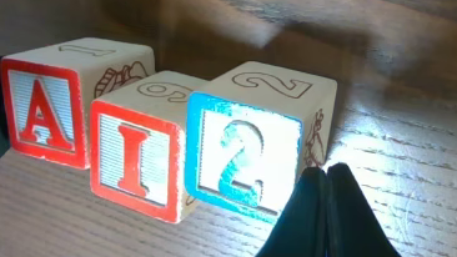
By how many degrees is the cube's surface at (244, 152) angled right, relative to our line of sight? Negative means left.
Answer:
-28
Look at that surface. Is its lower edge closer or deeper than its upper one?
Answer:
Deeper
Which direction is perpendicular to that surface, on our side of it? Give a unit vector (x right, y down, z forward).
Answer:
x=-0.46, y=0.36, z=-0.81
